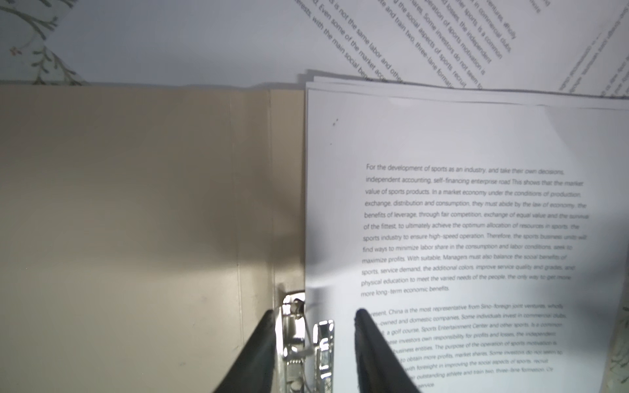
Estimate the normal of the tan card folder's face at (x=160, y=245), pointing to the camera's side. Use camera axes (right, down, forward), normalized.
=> [0.08, 0.12, -0.99]
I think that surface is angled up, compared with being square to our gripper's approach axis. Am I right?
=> Yep
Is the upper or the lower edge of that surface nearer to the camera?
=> Upper
